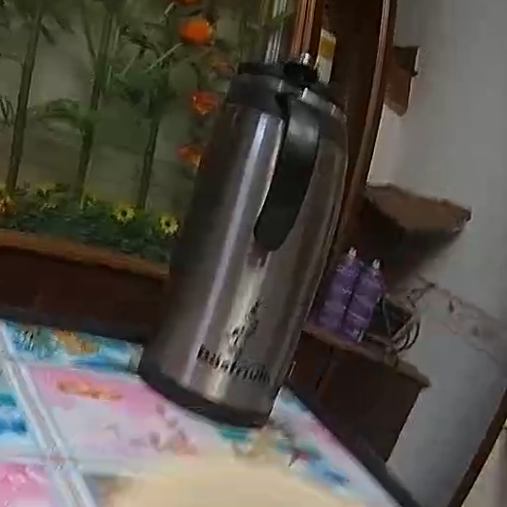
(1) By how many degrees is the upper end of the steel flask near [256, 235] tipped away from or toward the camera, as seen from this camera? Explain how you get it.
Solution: Ends: upper [300, 58]; lower [195, 413]
Axis, lower to upper (right, down, forward): x=0.34, y=-0.92, z=-0.18
Result: 9 degrees toward the camera
